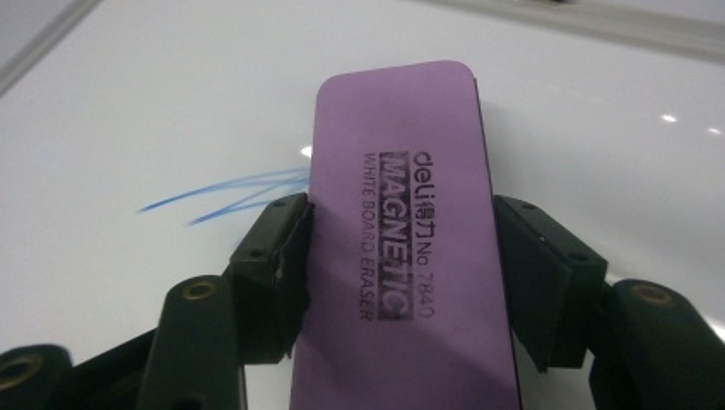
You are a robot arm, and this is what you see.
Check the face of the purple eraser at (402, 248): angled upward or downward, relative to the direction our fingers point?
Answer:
upward
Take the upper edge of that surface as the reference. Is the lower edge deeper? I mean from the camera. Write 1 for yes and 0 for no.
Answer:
0
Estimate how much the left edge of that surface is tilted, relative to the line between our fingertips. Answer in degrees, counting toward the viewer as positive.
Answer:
-10
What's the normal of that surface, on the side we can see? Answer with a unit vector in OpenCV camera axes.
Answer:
x=-0.16, y=-0.36, z=-0.92
